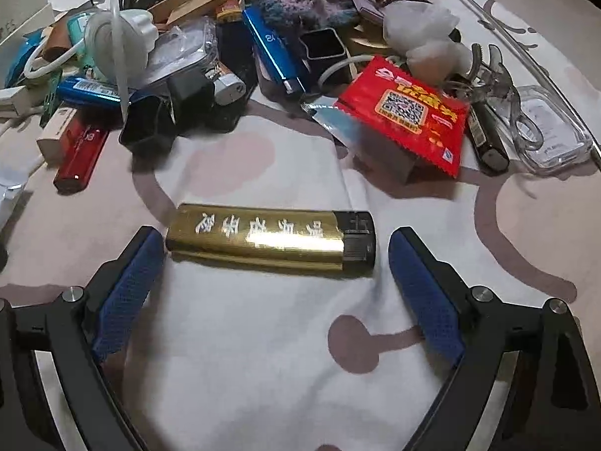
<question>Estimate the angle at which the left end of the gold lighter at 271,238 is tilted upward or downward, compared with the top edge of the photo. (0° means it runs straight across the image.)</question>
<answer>6 deg up</answer>
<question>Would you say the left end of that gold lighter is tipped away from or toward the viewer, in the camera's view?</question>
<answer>away</answer>
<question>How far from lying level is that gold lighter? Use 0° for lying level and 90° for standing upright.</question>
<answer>2 deg</answer>
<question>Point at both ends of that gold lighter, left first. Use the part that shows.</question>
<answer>167,224 and 375,245</answer>
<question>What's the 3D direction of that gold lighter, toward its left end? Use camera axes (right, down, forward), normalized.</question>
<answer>[-0.99, -0.08, 0.09]</answer>
